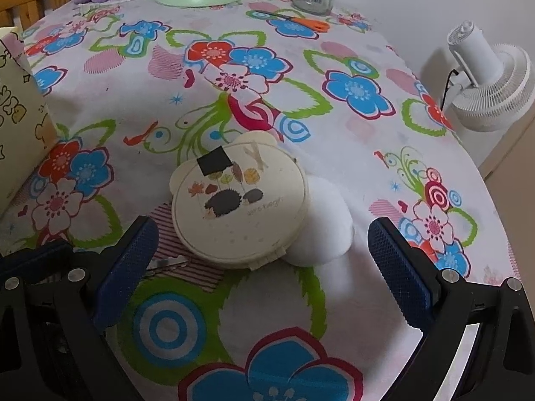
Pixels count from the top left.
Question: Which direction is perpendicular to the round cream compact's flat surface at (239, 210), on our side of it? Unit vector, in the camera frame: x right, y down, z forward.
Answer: [-0.20, -0.50, -0.84]

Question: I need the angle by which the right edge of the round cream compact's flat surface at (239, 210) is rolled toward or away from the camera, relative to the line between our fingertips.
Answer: Toward the camera by 13°.

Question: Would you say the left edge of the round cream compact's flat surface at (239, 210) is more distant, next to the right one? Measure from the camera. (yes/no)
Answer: Yes.

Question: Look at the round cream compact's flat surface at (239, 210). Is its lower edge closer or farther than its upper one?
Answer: Closer.

